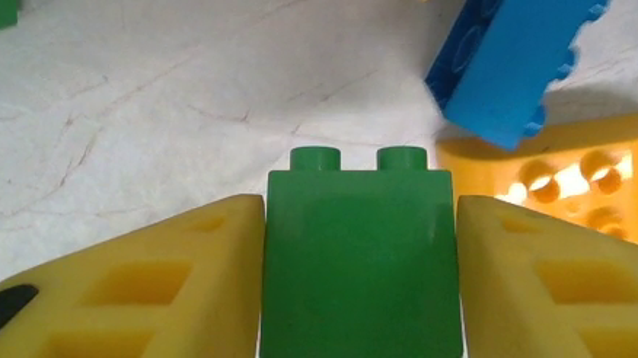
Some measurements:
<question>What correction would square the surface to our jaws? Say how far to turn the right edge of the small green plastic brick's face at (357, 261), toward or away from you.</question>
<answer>Turn it toward me by 2°</answer>
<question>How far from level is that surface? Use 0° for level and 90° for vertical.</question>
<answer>29°</answer>
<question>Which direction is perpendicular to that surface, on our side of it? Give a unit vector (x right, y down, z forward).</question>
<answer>[-0.04, -0.08, -1.00]</answer>
